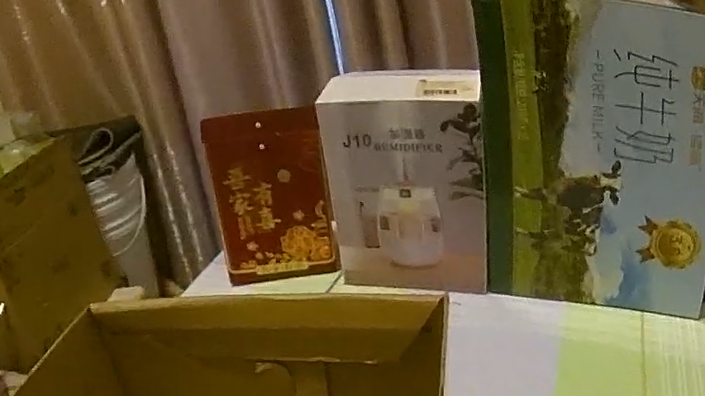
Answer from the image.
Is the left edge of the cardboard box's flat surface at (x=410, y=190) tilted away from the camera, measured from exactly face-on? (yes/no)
Yes.
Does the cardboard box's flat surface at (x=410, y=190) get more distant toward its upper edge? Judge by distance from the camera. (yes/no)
No.
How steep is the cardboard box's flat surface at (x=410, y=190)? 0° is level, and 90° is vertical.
90 deg.
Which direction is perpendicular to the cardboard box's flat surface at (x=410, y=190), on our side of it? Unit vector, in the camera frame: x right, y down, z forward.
[-0.22, 0.38, -0.90]
